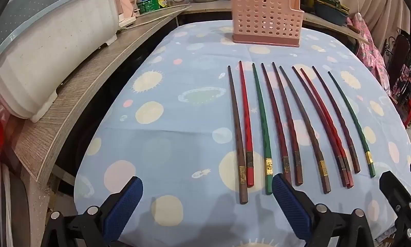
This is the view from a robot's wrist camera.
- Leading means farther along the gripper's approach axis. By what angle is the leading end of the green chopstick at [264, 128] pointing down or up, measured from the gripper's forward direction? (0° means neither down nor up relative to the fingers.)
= Up by 39 degrees
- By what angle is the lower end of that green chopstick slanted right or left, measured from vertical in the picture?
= Right by 7 degrees
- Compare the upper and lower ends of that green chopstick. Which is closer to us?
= Lower
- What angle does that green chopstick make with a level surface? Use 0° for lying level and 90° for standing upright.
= 0 degrees
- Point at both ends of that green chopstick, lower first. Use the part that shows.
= [269, 194] and [252, 63]
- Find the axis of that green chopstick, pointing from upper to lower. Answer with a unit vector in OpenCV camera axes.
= x=-0.12, y=0.78, z=-0.61
